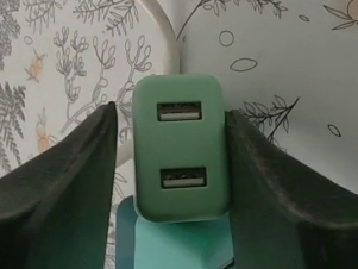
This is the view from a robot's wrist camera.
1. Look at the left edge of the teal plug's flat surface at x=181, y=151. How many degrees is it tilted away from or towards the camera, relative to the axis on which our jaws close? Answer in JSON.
{"direction": "none", "degrees": 0}
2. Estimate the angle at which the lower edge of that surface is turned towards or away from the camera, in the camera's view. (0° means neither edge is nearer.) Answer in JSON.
{"direction": "away", "degrees": 2}
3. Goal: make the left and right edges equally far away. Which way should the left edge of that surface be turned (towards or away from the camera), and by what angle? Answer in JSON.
{"turn": "away", "degrees": 1}
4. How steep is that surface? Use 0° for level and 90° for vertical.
48°
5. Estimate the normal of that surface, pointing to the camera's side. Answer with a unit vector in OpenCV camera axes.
x=0.01, y=-0.01, z=-1.00
